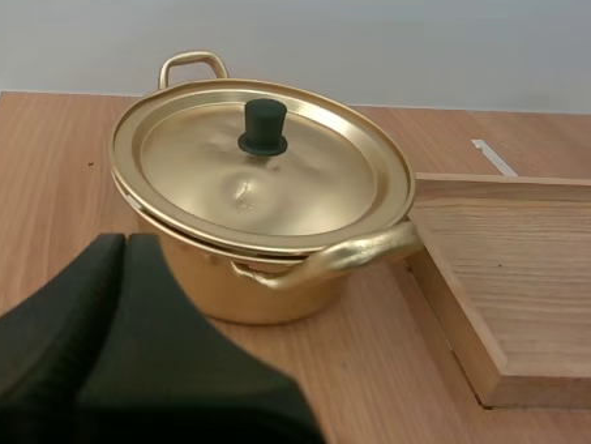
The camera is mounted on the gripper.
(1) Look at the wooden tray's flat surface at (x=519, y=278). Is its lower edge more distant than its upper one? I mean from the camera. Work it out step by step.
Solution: Normal (right, down, forward): x=0.18, y=-0.76, z=-0.63
Result: no
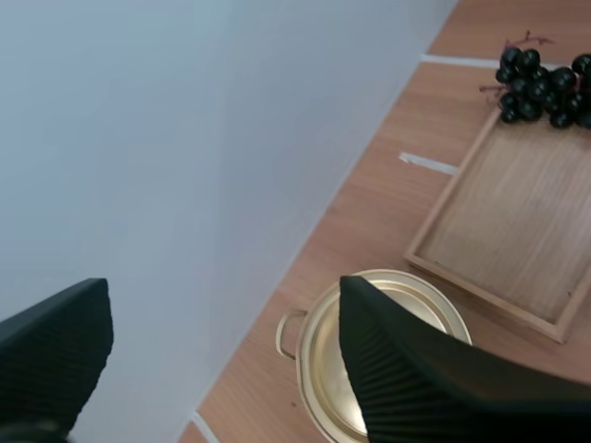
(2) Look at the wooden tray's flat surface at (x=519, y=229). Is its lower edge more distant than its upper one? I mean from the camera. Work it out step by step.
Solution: Normal (right, down, forward): x=-0.51, y=-0.41, z=-0.76
Result: no
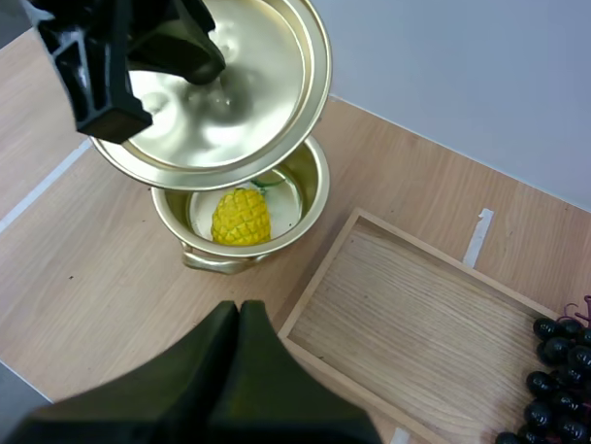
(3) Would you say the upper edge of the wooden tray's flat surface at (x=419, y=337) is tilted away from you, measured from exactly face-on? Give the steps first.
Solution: Normal (right, down, forward): x=0.05, y=-0.44, z=-0.90
Result: yes
